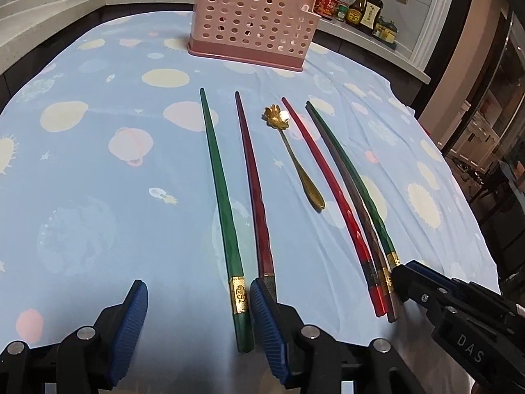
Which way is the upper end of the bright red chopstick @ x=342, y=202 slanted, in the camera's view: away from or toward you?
Away
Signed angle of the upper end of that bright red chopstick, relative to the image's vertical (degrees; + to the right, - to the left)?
-25
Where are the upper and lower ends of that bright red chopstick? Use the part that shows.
x=282, y=98 and x=383, y=315
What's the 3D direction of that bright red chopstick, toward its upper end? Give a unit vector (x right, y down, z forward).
(-0.25, -0.79, 0.56)
